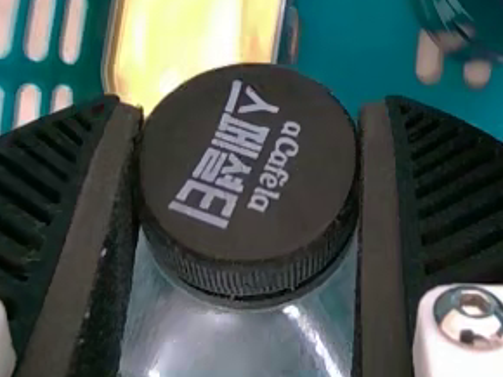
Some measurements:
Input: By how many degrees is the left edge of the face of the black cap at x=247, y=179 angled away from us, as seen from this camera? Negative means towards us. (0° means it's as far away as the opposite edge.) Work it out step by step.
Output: Normal (right, down, forward): [-0.08, -0.43, -0.90]
Result: 5
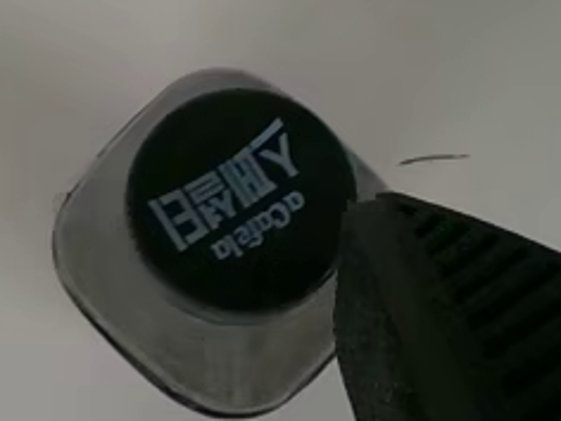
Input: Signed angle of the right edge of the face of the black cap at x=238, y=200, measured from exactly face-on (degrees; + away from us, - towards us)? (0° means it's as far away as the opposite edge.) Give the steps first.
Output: Normal (right, down, forward): [0.18, -0.08, -0.98]
Result: 8
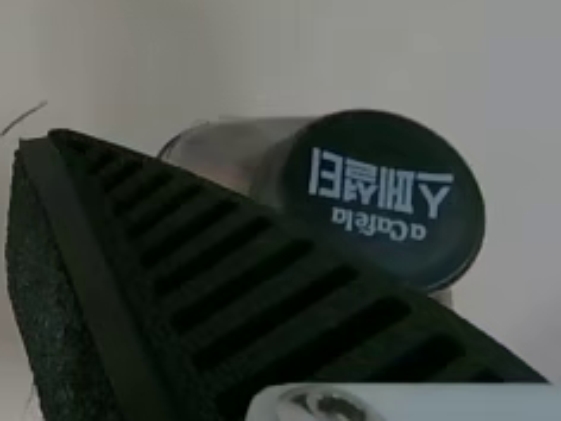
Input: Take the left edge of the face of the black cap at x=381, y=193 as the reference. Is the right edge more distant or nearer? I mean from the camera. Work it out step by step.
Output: Normal (right, down, forward): [0.33, -0.20, -0.92]
Result: more distant
